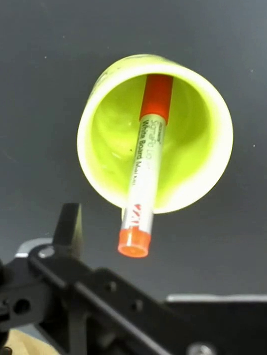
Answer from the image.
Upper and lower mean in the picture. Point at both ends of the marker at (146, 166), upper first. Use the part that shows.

(160, 74) and (132, 257)

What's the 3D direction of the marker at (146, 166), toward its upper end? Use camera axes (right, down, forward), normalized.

[0.14, -0.85, 0.51]

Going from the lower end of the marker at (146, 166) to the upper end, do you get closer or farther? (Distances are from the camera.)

Farther

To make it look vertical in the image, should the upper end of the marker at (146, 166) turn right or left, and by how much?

Turn it 9° left

